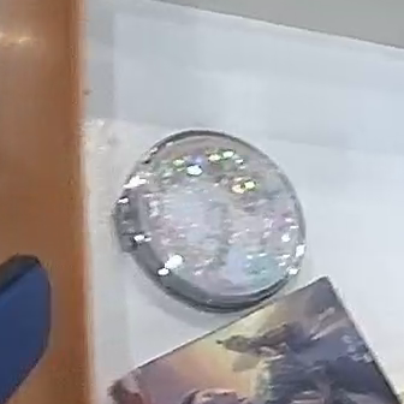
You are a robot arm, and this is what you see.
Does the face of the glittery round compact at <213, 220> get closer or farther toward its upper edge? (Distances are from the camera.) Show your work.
Normal (right, down, forward): (0.35, -0.39, -0.85)
Result: Farther

